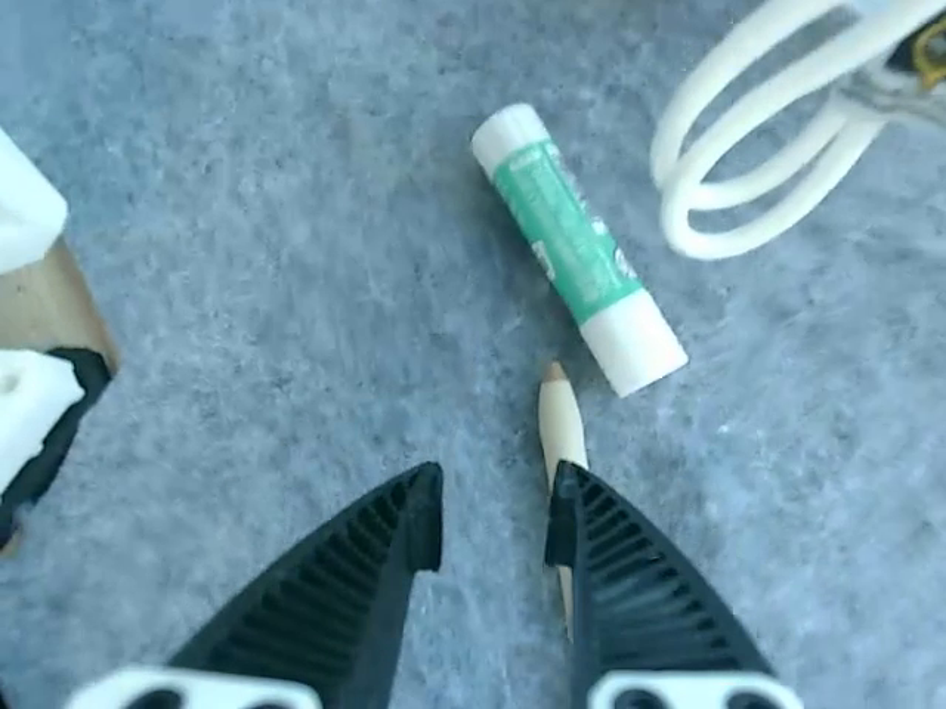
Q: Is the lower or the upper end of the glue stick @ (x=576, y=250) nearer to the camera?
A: Lower
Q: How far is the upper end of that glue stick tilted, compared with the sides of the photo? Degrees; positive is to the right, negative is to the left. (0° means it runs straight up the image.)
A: -31
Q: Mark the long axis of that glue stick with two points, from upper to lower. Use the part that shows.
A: (x=494, y=114) and (x=656, y=381)
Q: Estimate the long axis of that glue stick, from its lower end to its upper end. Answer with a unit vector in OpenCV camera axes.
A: x=-0.48, y=-0.86, z=0.17
